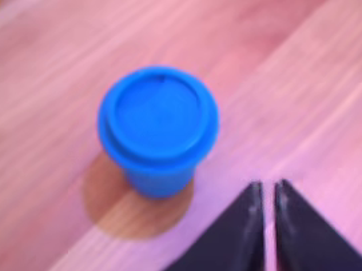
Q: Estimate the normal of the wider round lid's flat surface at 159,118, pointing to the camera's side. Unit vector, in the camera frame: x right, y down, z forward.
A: (0.02, -0.47, -0.88)
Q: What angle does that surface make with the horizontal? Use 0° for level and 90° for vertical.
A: 2 degrees.
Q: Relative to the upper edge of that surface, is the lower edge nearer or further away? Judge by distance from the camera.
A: Nearer.
